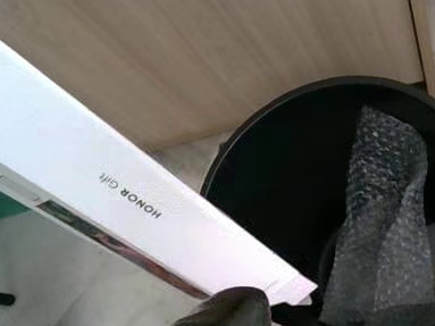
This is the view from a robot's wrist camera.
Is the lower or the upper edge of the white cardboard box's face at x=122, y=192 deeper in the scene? the lower edge
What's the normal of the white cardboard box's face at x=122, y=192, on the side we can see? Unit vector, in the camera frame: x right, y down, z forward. x=-0.03, y=0.45, z=-0.90
